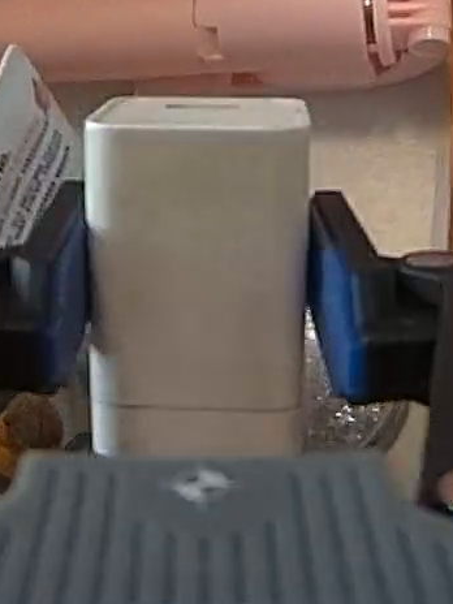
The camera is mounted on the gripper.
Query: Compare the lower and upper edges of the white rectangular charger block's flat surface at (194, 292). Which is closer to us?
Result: Upper.
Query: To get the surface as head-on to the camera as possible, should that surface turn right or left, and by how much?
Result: Turn it right by 3°.
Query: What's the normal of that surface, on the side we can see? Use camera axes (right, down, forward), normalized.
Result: (-0.02, 0.29, -0.96)
